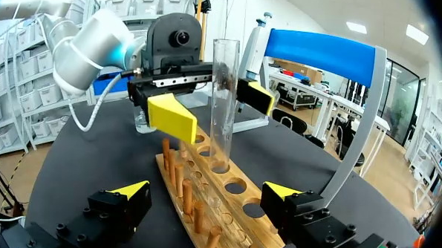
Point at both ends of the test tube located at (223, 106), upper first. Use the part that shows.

(227, 39) and (217, 172)

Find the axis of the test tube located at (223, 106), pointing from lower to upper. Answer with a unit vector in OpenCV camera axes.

[0.07, -0.90, -0.44]

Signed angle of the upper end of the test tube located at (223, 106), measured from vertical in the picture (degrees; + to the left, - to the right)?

-4

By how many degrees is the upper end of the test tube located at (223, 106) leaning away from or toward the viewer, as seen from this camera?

24 deg toward the viewer

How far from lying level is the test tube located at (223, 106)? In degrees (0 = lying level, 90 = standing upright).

89 deg

